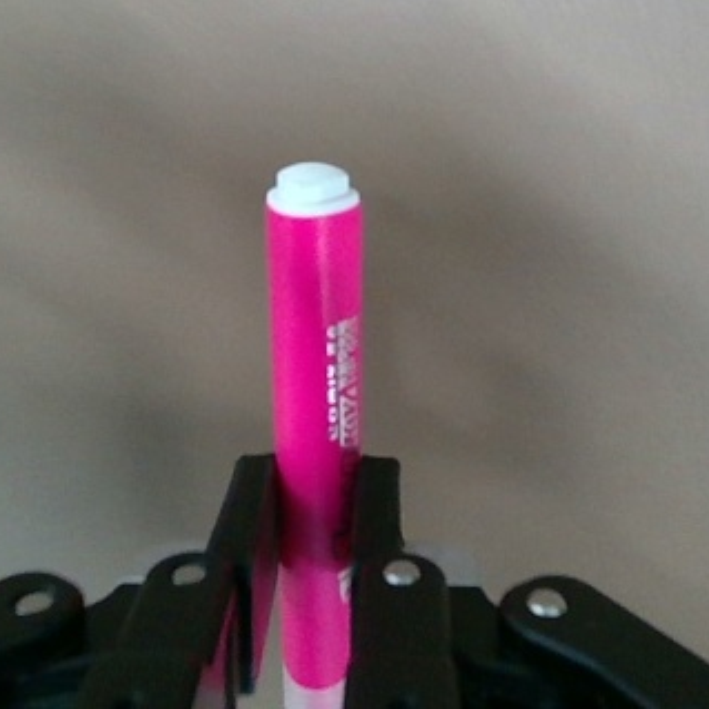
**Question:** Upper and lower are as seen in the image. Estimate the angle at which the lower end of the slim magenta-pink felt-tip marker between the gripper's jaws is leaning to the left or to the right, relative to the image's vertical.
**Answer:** 1° to the left

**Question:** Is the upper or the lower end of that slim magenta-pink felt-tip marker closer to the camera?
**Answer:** the upper end

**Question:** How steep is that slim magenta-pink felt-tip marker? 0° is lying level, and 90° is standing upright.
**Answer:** 0°

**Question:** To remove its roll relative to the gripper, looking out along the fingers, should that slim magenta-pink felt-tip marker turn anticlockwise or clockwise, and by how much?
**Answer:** turn it 3° anticlockwise

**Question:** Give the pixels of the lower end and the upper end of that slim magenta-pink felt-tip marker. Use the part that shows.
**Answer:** (313,708) and (319,163)

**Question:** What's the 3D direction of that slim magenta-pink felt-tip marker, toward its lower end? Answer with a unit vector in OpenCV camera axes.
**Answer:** [-0.02, 0.90, 0.44]

